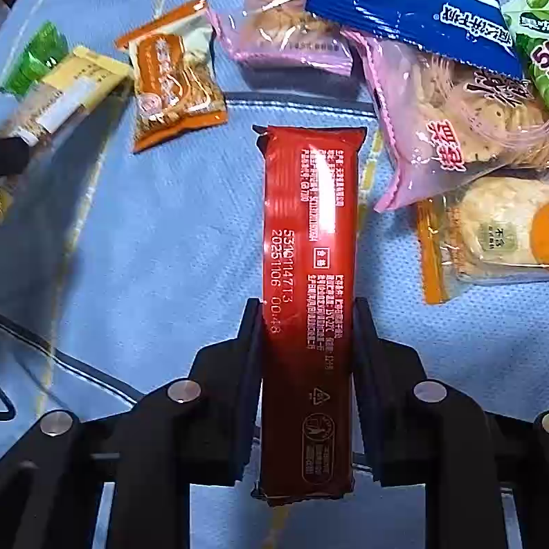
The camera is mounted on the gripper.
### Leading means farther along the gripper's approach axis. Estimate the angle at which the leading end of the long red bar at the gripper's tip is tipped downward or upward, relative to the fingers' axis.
63° upward.

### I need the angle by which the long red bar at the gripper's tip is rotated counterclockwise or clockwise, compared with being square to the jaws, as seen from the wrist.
0°.

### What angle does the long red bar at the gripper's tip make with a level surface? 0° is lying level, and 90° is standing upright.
2°.

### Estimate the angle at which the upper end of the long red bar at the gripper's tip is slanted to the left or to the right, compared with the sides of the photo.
0°.

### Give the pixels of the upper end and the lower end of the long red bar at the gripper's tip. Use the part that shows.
(311, 126) and (307, 506)

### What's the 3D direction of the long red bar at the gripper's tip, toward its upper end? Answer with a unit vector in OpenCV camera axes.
x=0.02, y=-1.00, z=0.03

